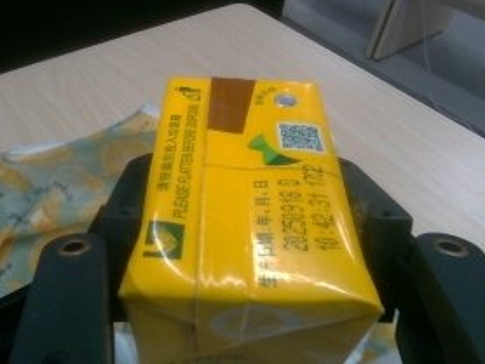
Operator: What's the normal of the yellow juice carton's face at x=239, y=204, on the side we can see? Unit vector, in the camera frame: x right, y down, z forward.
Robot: (0.09, -0.63, -0.77)
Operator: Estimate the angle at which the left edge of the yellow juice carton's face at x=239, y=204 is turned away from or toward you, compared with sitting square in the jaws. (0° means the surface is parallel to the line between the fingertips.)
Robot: 0 degrees
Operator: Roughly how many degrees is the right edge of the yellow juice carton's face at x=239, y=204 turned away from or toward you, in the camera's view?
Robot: 6 degrees away from me
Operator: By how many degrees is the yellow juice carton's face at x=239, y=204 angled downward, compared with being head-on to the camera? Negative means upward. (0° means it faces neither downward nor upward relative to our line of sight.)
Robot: -36
